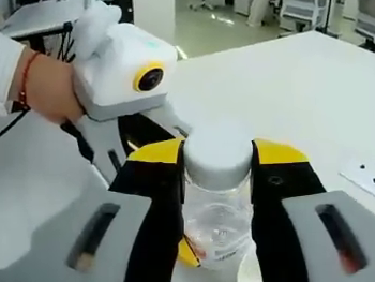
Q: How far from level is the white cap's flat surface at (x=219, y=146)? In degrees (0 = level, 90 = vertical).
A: 19 degrees
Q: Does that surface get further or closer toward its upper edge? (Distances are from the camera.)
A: further
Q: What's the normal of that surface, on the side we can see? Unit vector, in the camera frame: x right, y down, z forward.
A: (-0.02, -0.43, -0.90)
